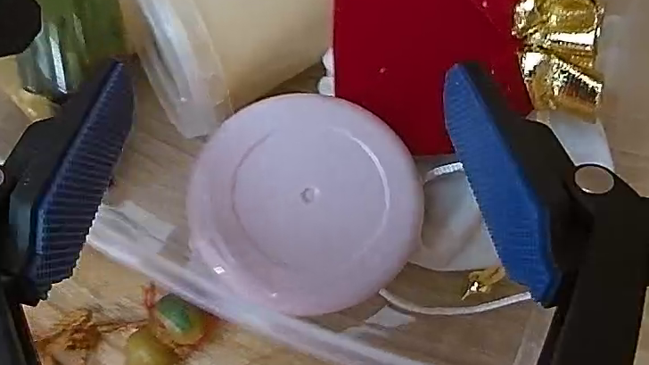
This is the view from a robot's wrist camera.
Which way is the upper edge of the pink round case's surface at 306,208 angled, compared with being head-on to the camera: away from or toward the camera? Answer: away from the camera
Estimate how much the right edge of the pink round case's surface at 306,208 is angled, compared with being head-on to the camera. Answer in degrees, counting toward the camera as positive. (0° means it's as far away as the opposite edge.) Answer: -4
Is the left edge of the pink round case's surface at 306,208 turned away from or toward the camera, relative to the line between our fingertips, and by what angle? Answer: toward the camera by 2 deg
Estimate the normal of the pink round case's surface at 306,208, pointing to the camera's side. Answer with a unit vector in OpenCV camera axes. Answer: [0.10, -0.26, -0.96]
